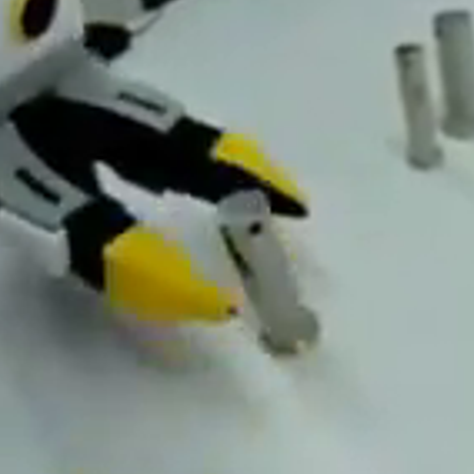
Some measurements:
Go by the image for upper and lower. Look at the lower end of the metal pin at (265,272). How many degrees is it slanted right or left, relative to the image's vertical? 21 degrees right.
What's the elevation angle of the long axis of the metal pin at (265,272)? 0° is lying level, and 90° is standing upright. 88 degrees.
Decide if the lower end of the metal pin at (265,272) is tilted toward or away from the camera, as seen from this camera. Away.
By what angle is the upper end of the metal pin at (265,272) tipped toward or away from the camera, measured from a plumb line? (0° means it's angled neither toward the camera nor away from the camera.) 1 degree away.
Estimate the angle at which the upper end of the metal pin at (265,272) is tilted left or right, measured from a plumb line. 1 degree right.
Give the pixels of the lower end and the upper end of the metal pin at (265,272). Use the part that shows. (296,351) and (236,193)
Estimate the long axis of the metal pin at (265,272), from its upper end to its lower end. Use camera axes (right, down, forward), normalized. [0.30, 0.78, 0.55]
